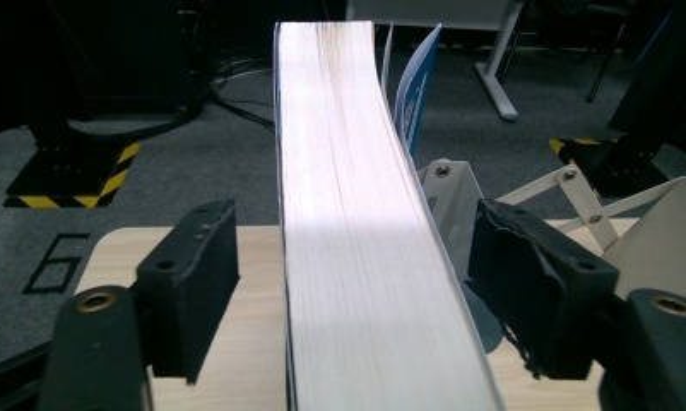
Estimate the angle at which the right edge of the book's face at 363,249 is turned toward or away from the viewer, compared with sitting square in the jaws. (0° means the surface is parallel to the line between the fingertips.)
Away by 2 degrees
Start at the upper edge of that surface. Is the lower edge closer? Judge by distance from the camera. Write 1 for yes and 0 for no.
1
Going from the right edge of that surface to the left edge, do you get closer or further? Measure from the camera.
Closer
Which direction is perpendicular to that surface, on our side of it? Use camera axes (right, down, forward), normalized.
(0.08, -0.68, -0.73)
